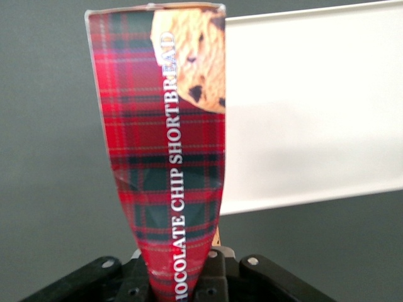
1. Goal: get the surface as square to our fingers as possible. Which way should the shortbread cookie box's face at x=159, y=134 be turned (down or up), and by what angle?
Turn it 4° up.
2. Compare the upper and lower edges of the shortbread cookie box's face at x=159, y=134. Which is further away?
The lower edge.
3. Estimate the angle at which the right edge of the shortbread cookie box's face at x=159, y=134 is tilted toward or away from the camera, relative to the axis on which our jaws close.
3° away from the camera.
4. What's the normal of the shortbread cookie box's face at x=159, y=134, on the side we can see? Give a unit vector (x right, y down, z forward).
x=0.04, y=0.22, z=-0.98
